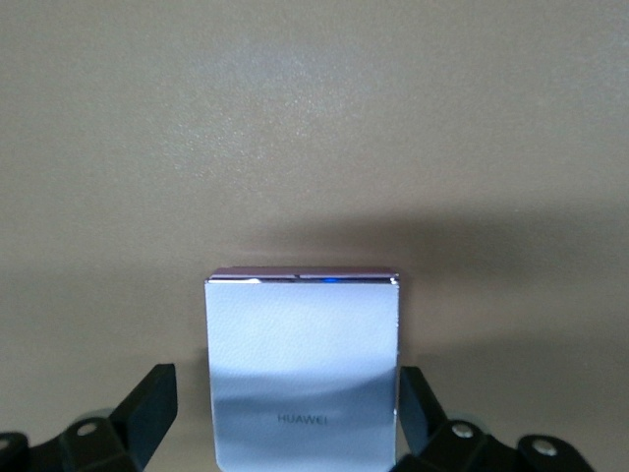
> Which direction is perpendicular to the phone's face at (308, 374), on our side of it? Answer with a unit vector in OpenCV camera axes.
[-0.11, 0.14, -0.98]
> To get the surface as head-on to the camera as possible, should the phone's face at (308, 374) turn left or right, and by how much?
turn it 8 degrees right
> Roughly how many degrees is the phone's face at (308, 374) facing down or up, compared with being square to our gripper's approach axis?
1 degree down
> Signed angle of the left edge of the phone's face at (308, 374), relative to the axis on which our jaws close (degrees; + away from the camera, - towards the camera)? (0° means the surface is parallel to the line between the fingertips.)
6
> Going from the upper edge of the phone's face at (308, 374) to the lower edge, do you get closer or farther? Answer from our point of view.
farther
